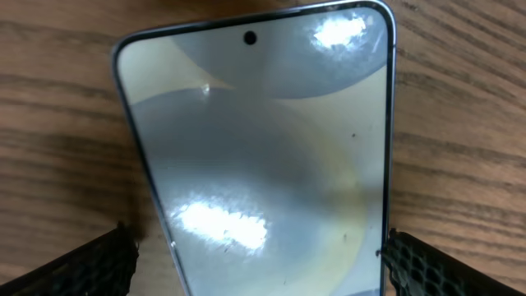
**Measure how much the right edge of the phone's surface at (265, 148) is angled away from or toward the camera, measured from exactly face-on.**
Away by 4 degrees.

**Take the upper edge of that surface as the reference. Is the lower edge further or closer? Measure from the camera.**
Further.

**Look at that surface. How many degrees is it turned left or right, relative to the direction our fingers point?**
Right by 3 degrees.

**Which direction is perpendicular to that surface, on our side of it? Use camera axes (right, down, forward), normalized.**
(0.05, 0.33, -0.94)

